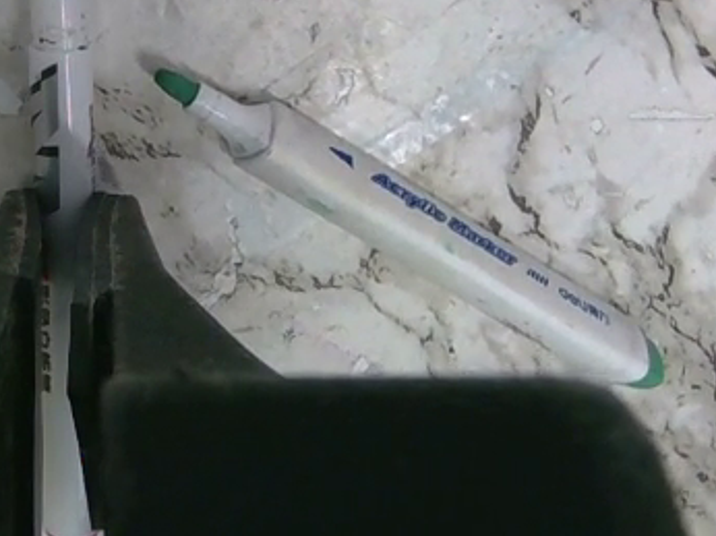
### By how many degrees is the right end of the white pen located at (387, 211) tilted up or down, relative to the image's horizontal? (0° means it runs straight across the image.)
31° down.

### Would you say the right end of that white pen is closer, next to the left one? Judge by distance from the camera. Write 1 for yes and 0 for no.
0

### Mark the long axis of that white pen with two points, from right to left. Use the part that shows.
(663, 378) and (156, 72)

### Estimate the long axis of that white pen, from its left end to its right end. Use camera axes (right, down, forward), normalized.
x=0.75, y=0.43, z=0.49

